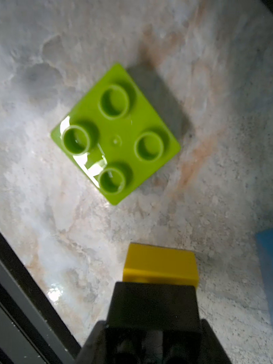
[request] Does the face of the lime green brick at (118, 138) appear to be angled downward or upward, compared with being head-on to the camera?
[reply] Down.
